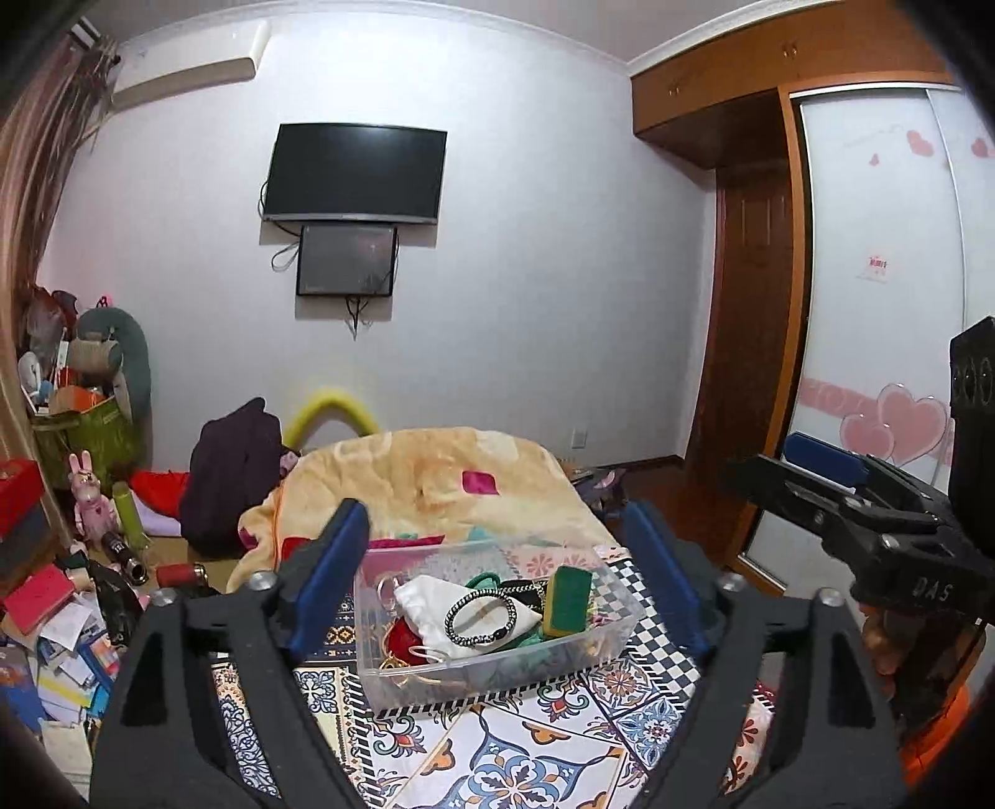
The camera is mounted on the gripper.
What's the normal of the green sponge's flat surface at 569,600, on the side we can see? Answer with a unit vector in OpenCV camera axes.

x=0.26, y=-0.66, z=-0.70

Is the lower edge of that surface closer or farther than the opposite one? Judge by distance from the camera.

closer

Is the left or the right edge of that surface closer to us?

left

